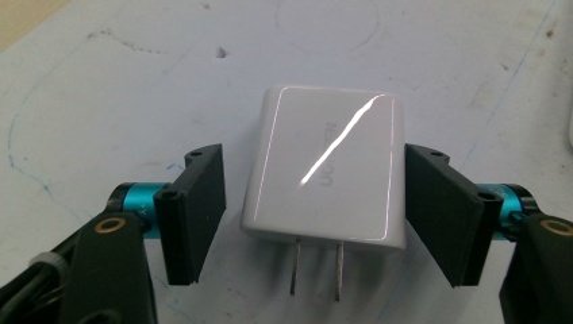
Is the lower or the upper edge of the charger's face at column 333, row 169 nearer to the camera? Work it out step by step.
Normal (right, down, forward): (-0.06, -0.35, -0.93)
Result: The lower edge.
